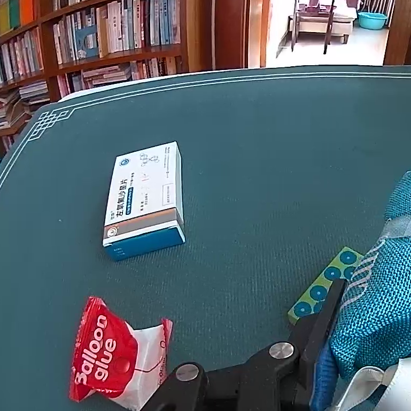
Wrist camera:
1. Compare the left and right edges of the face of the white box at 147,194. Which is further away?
Left.
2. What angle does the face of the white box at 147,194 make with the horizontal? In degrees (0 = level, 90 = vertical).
2 degrees.
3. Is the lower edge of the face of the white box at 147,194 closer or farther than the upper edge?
Closer.
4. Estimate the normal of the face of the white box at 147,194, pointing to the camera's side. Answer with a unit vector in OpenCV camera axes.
(-0.21, -0.68, -0.70)
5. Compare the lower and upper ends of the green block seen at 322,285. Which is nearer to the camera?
Lower.
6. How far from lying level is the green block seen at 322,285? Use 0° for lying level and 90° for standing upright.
0 degrees.
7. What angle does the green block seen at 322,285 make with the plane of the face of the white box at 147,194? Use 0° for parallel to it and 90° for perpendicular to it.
1 degree.
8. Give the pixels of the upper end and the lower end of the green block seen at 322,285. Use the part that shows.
354,248 and 291,322
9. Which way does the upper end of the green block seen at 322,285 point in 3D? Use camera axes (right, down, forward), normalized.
(0.77, -0.56, 0.30)
